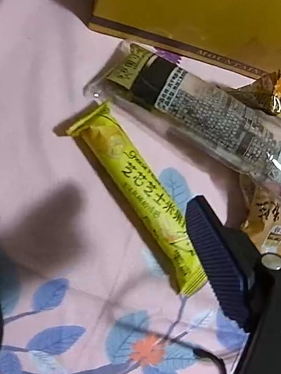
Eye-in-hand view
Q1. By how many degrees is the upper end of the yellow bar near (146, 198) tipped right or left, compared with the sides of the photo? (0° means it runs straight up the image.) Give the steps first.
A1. Ends: upper (88, 107); lower (203, 288)
Result: left by 32°

